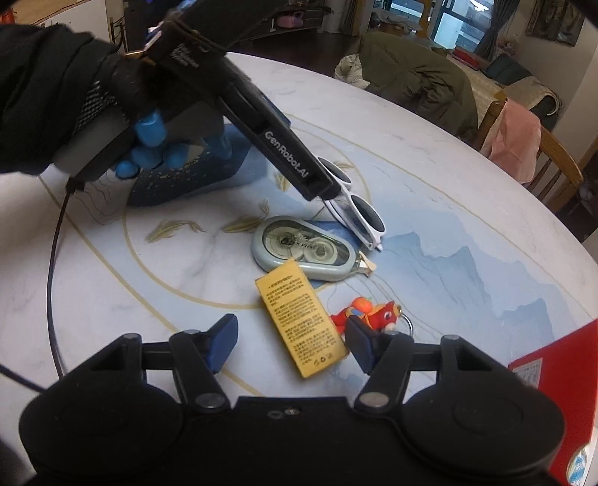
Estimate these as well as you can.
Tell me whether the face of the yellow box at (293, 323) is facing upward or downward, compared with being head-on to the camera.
Up
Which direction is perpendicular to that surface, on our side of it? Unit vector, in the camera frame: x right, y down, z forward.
(-0.06, -0.48, -0.87)
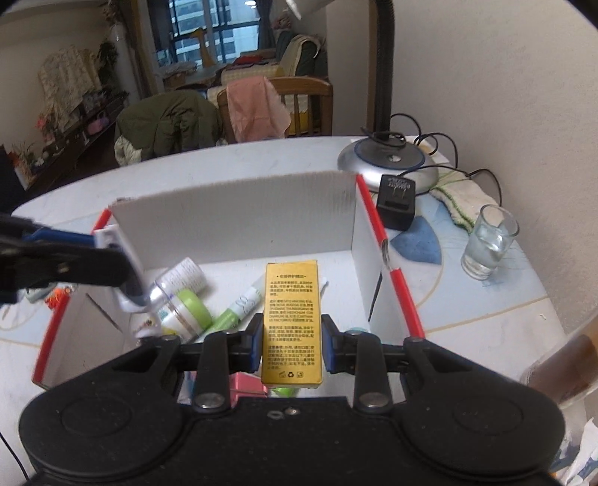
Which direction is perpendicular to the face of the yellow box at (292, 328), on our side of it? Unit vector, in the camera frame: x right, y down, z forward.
(0.01, -0.60, -0.80)
